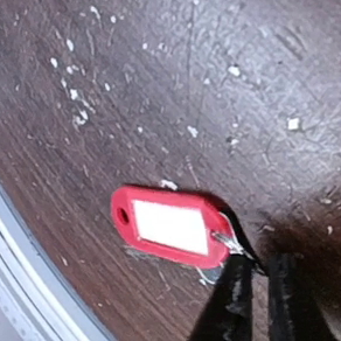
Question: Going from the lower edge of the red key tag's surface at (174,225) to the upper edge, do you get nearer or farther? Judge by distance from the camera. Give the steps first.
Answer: Normal (right, down, forward): [-0.67, 0.33, -0.67]
Result: nearer

